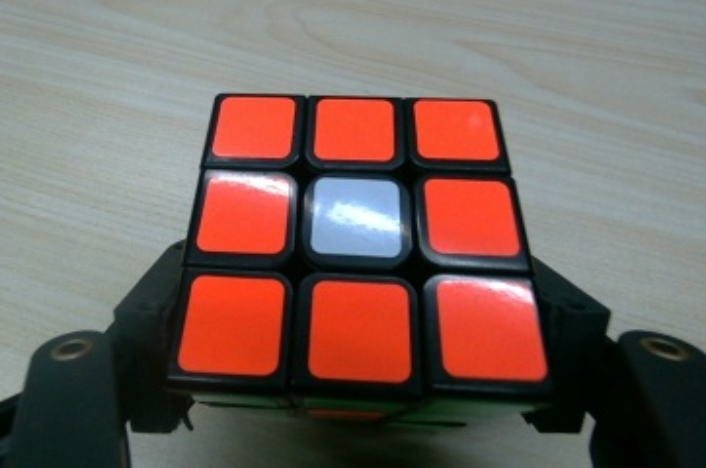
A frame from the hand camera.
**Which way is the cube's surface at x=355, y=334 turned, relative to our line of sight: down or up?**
Up.

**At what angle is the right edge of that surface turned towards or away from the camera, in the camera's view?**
5° away from the camera.

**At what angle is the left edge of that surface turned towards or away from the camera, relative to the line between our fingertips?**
2° away from the camera.

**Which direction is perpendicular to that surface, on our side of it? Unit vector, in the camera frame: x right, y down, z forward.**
[0.08, -0.48, -0.87]

